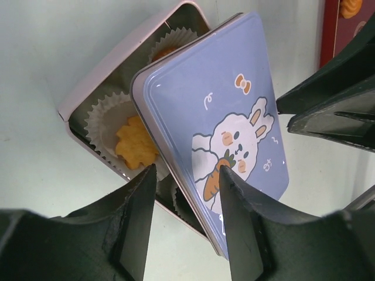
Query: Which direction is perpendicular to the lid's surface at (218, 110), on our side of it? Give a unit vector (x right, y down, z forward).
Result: [0.62, 0.20, -0.75]
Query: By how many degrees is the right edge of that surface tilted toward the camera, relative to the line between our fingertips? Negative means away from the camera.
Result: -39
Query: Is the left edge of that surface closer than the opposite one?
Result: yep
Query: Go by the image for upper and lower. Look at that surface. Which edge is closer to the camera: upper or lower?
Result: upper
